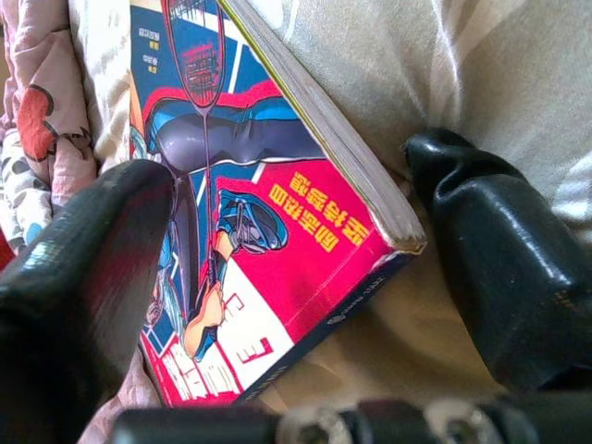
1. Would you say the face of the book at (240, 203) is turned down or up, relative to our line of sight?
Down.
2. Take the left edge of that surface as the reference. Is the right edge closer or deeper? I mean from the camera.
Closer.
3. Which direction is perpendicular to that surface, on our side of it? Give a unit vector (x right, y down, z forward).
(-0.79, 0.14, -0.59)
